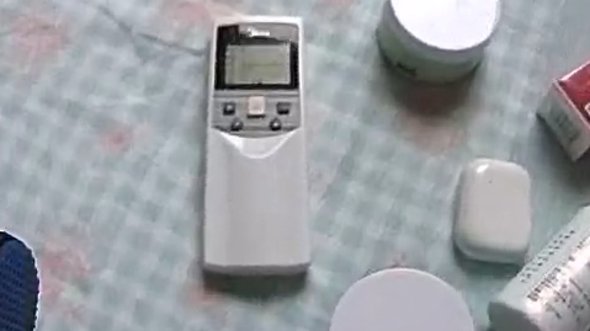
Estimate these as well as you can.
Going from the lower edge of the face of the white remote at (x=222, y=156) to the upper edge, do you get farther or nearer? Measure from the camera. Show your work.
Normal (right, down, forward): x=-0.01, y=-0.40, z=-0.92
Result: Farther
